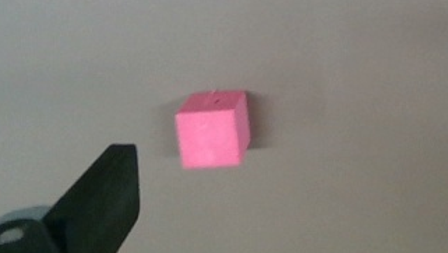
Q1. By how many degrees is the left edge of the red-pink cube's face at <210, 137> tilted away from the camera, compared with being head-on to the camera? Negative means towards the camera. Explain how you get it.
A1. Normal (right, down, forward): [-0.21, 0.39, -0.90]
Result: 14

